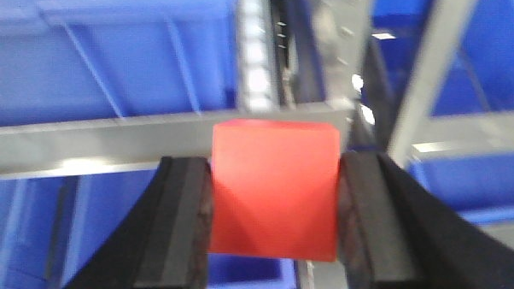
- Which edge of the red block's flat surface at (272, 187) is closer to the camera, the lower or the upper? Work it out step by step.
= Normal (right, down, forward): x=-0.05, y=0.22, z=-0.97
Result: upper
